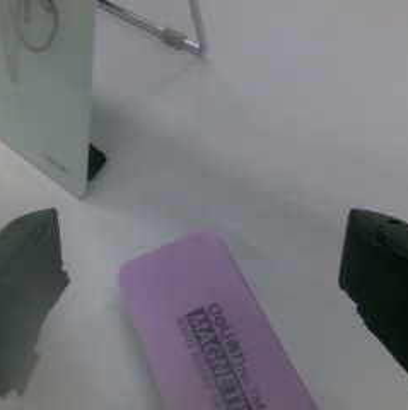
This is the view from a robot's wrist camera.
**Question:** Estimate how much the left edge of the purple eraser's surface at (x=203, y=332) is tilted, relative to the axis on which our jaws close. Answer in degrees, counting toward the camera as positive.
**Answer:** -4

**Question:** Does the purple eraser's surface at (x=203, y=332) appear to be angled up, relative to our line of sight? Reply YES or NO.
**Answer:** YES

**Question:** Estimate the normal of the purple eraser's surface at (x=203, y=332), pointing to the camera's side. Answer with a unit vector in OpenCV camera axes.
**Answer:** (0.02, -0.48, -0.88)

